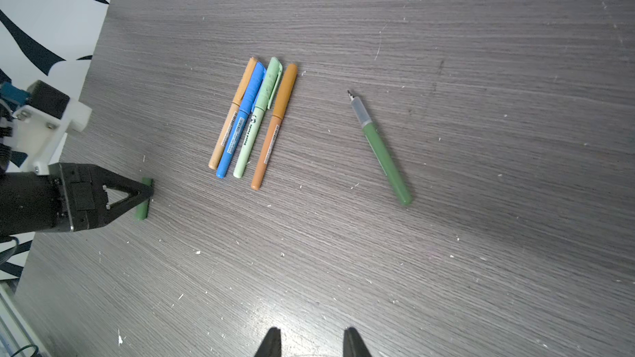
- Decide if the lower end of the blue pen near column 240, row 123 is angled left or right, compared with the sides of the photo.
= left
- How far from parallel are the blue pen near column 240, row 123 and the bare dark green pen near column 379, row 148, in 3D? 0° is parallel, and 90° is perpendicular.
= 50°
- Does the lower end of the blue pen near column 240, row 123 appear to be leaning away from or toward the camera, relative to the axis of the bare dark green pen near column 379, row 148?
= away
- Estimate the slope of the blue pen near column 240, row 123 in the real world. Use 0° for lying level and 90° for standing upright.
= 2°
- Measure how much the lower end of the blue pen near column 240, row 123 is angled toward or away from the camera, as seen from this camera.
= 7° toward
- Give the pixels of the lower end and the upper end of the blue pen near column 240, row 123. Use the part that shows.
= column 219, row 177 and column 262, row 64
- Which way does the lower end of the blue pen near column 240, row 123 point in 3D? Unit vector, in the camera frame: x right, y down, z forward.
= [-0.40, 0.92, -0.05]
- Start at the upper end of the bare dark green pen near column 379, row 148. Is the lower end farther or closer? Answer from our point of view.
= closer
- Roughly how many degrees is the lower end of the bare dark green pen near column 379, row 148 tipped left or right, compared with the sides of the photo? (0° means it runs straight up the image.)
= 27° right
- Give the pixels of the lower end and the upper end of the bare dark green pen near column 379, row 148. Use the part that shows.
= column 408, row 204 and column 348, row 89
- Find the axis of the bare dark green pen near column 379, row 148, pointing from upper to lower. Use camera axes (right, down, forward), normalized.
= [0.39, 0.85, -0.34]
